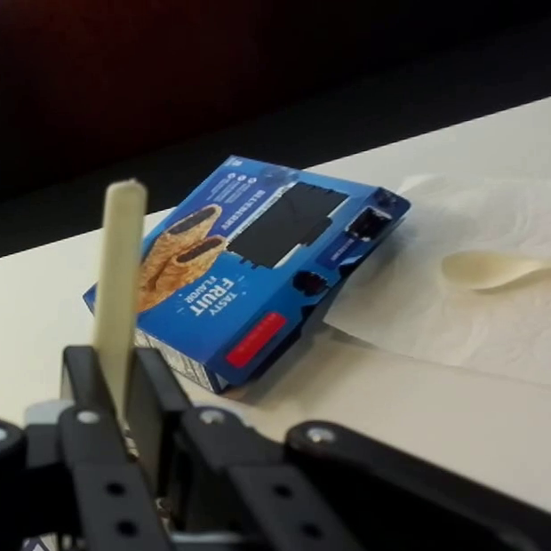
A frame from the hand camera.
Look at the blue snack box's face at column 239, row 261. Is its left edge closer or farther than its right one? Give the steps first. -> Normal (right, down, forward): [-0.18, -0.68, -0.71]
Result: farther
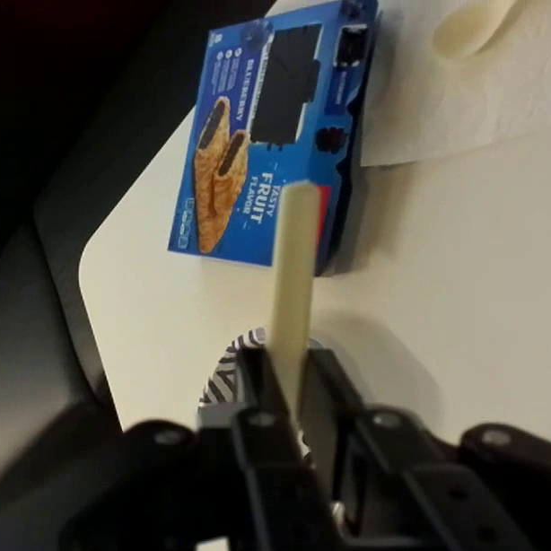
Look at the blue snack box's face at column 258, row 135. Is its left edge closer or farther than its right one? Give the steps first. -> Normal (right, down, forward): [-0.63, -0.14, -0.76]
Result: farther
